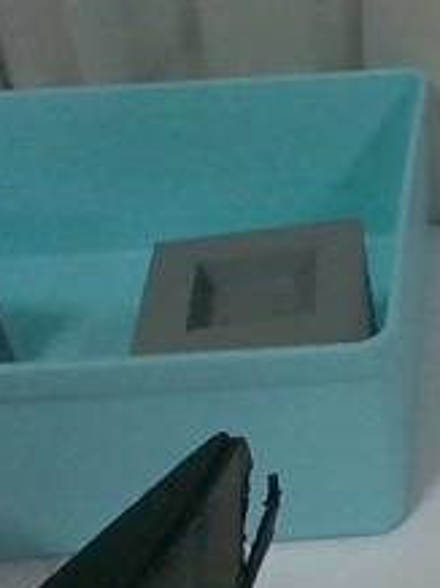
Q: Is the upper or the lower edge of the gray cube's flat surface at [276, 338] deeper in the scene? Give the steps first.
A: Normal (right, down, forward): x=-0.18, y=-0.81, z=-0.56
Result: upper
